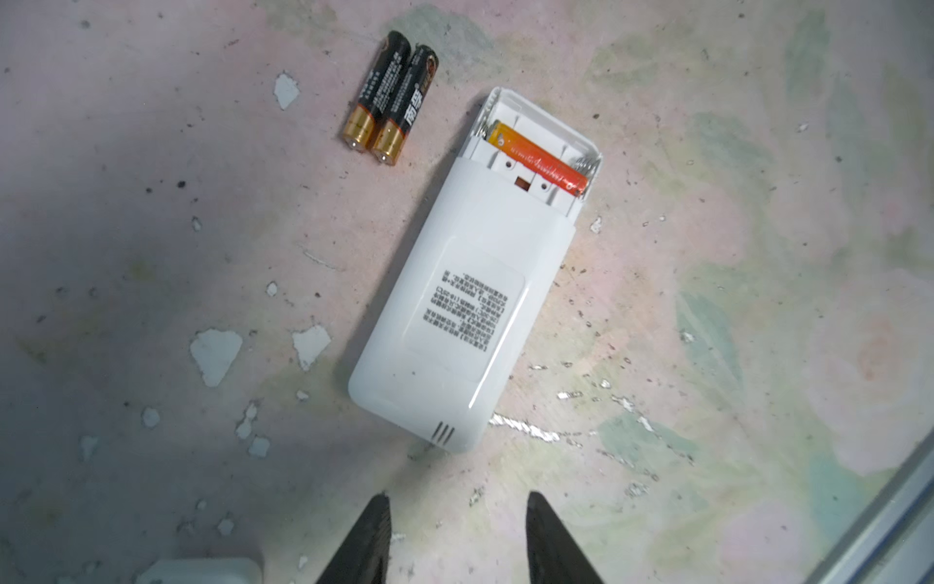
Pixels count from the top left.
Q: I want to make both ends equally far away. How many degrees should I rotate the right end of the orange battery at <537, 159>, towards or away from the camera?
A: turn it 4 degrees towards the camera
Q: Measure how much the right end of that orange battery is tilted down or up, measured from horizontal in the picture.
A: 33 degrees down
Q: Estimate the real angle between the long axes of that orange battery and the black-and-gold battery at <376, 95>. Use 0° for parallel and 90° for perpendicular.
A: 87 degrees
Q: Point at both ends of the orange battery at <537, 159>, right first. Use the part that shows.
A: <584, 189> and <490, 129>
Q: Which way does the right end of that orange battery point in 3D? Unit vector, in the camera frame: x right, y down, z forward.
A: [0.87, 0.48, 0.07]
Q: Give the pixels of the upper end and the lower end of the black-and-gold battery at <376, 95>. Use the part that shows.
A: <404, 35> and <351, 148>
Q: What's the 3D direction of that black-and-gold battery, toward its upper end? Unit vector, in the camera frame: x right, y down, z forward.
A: [0.42, -0.90, 0.13]
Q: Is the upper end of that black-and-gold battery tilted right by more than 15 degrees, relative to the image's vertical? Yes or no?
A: yes
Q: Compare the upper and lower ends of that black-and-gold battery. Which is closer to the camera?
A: lower
